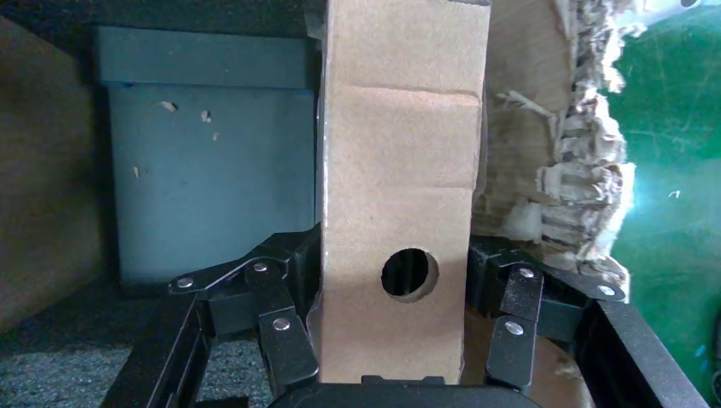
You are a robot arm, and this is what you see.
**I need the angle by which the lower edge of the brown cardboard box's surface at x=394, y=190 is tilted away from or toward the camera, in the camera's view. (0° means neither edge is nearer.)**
Away by 4°

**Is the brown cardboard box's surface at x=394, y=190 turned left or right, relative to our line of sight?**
Right

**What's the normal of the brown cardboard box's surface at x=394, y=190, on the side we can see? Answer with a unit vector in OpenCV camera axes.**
x=0.13, y=0.10, z=-0.99

